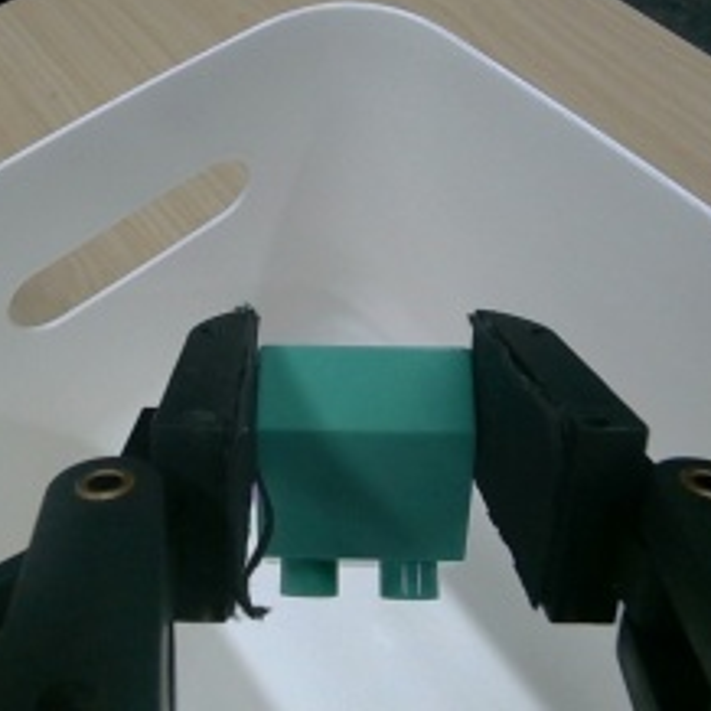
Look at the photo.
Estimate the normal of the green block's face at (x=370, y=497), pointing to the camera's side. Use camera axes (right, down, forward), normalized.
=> (0.03, 0.31, -0.95)
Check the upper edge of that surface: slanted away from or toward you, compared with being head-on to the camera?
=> toward me
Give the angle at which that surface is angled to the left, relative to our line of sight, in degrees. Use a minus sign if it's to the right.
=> -3
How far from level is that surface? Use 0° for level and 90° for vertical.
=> 44 degrees
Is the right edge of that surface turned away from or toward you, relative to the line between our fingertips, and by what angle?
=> toward me by 3 degrees
